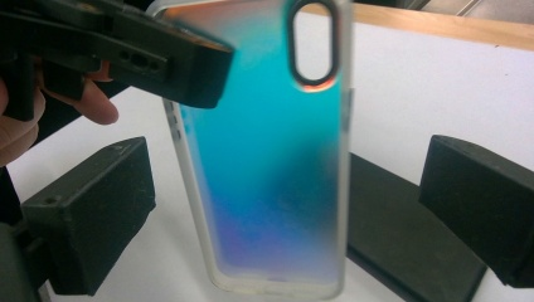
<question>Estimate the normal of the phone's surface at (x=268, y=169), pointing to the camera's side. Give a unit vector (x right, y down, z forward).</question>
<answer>[-0.14, 0.44, -0.88]</answer>
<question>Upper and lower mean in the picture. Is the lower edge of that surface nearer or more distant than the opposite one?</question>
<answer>more distant</answer>
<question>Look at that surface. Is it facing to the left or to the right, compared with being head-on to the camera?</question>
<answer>to the left</answer>
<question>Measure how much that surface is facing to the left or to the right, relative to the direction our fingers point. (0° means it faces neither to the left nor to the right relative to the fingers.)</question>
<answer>9 degrees to the left</answer>
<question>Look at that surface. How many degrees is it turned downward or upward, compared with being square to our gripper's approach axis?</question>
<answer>9 degrees downward</answer>
